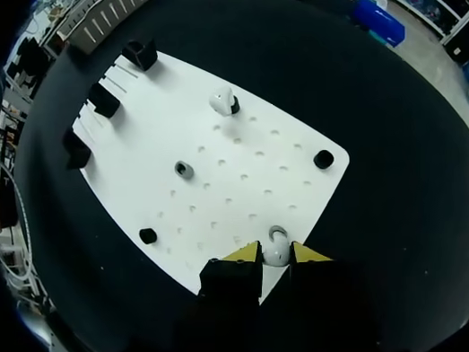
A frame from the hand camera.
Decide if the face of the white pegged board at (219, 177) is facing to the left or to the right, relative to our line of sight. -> Left.
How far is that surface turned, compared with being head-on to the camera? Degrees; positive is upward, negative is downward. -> 8
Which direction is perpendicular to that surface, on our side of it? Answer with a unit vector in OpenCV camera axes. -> x=-0.16, y=-0.14, z=-0.98
